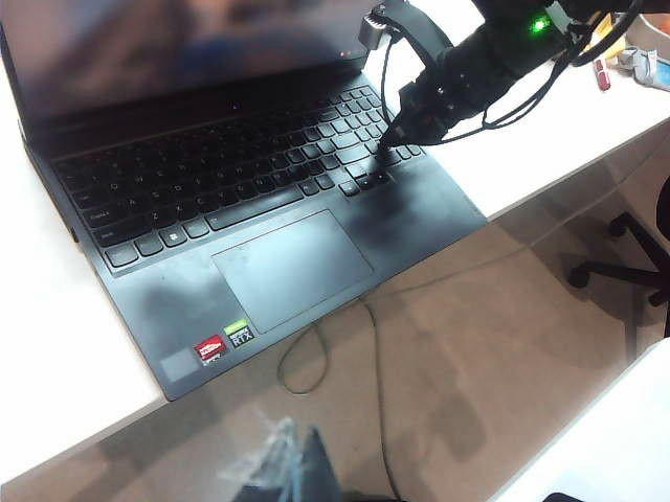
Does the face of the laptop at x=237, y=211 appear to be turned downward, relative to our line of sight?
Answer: no
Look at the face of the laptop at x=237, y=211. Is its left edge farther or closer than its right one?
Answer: closer
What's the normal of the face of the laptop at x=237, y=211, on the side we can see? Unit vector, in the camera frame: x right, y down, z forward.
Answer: [0.32, -0.50, -0.80]
